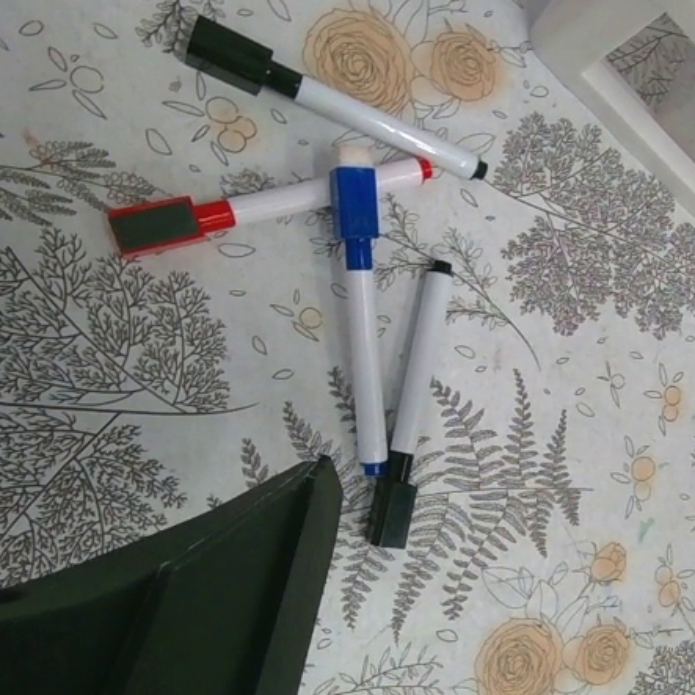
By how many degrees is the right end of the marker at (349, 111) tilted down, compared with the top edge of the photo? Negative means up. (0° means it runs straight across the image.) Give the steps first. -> Ends: right (486, 173); left (189, 38)
Result: 25
